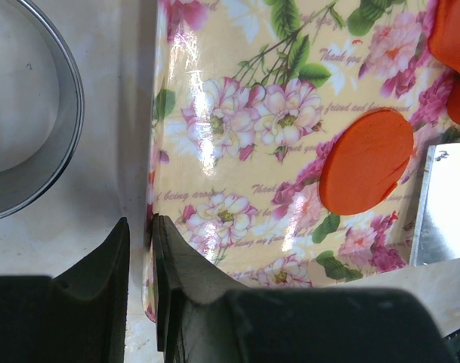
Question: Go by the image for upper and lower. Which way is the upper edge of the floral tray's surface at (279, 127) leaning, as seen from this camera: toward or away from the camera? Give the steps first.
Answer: Normal (right, down, forward): (0.50, 0.42, -0.76)
Result: Toward.

